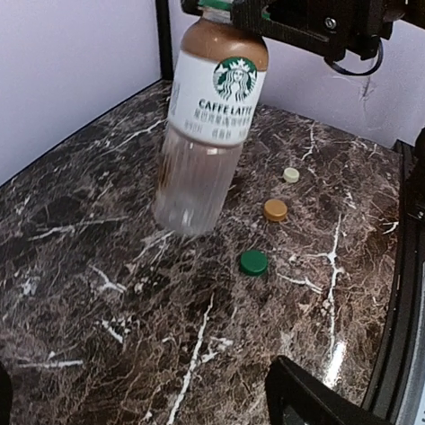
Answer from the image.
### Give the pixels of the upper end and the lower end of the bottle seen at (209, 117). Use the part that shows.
(229, 0) and (183, 234)

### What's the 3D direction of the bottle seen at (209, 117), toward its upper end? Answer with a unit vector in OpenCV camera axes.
[0.23, -0.74, -0.63]

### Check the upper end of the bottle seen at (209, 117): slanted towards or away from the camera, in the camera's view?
towards the camera

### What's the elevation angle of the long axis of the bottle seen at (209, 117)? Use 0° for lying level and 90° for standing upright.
80 degrees

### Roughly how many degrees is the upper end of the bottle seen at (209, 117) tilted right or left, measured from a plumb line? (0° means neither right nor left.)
right by 9 degrees

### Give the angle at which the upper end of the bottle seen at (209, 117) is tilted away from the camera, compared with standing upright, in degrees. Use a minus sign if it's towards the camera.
5

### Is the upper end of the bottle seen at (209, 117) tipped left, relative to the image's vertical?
no

